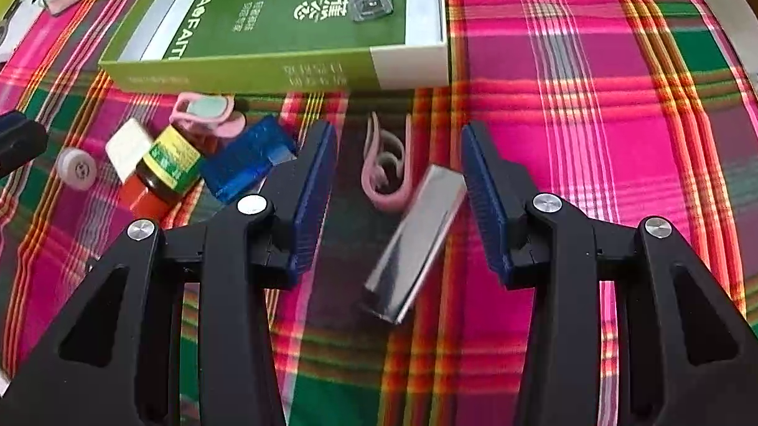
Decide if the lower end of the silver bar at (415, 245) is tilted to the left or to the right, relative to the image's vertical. left
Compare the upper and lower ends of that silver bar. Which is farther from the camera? upper
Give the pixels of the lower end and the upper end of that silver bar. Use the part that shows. (376, 318) and (451, 169)
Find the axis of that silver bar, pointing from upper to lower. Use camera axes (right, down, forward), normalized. (-0.45, 0.87, -0.19)
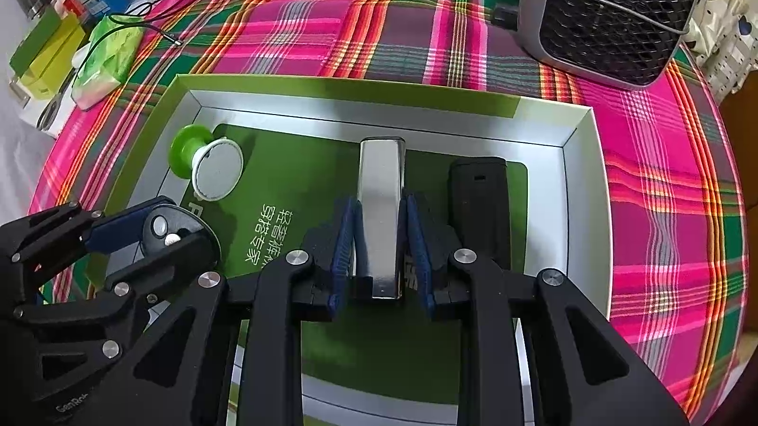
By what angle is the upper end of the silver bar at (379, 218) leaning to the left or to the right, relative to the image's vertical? right by 3 degrees
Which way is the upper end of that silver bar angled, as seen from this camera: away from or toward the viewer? away
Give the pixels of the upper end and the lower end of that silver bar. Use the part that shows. (383, 138) and (375, 299)
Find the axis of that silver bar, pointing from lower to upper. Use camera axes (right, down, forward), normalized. (0.05, -0.95, 0.31)
